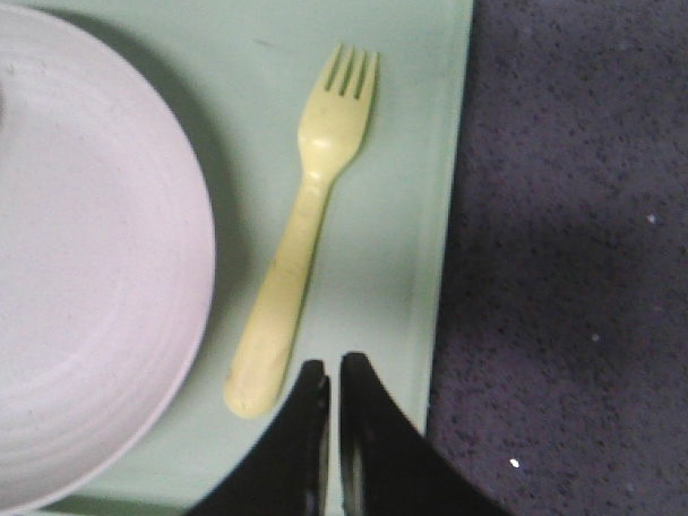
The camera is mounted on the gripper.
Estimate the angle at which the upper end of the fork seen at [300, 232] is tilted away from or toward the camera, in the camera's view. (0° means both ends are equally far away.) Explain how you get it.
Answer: Ends: upper [355, 46]; lower [244, 417]
Axis, lower to upper (right, down, forward): [0.28, -0.96, 0.03]
Result: away from the camera by 3°
